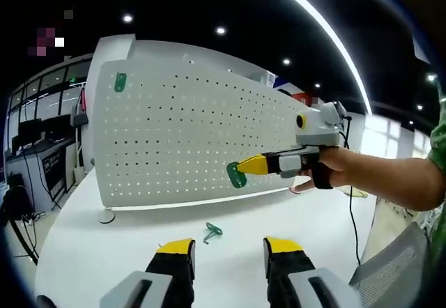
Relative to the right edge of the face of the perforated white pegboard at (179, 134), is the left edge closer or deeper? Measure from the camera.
closer

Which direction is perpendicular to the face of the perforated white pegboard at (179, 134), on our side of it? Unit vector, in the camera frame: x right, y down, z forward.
[0.44, 0.25, -0.86]

